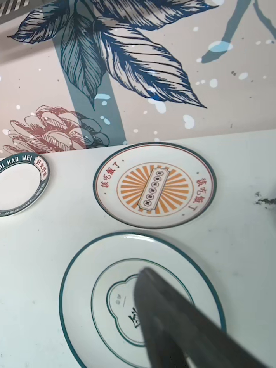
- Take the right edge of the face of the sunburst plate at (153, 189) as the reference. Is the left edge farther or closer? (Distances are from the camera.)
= Farther.
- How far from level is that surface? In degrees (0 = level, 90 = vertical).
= 2 degrees.
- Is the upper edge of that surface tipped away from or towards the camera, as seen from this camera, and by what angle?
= Away by 39 degrees.
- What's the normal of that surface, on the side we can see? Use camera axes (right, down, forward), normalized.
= x=-0.15, y=-0.64, z=-0.76
